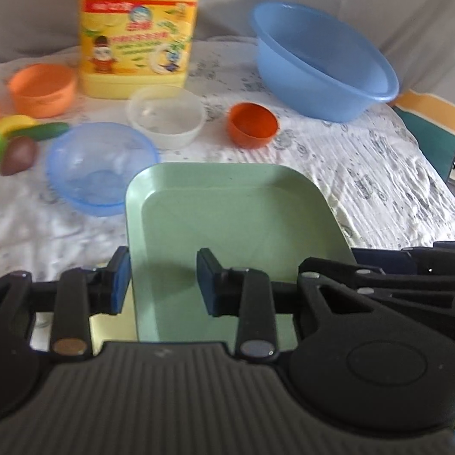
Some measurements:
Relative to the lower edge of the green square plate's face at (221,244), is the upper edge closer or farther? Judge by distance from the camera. farther
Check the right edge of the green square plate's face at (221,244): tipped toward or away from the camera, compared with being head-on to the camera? away from the camera
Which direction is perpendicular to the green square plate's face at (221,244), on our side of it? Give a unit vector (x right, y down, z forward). x=0.28, y=-0.50, z=-0.82
